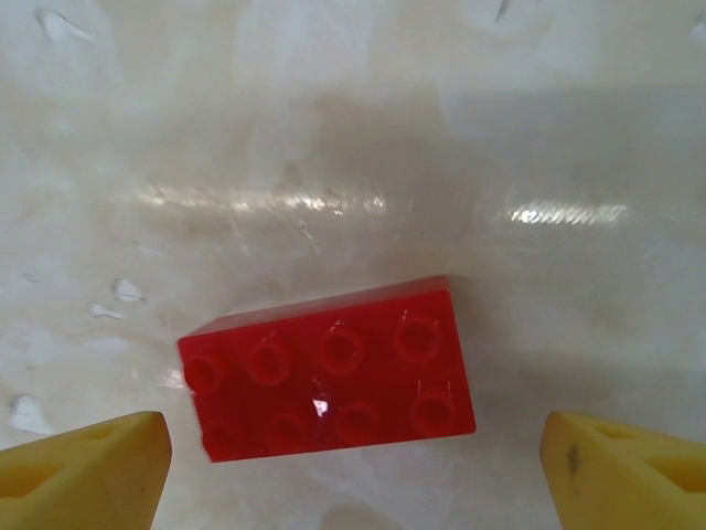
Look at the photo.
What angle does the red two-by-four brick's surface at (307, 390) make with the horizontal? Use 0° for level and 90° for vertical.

3°

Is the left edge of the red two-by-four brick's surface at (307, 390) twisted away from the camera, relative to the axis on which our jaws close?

yep

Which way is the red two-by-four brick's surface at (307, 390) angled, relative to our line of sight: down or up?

down

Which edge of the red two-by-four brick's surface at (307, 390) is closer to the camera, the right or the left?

right

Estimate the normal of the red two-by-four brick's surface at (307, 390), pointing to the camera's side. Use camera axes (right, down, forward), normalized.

x=-0.19, y=0.08, z=-0.98

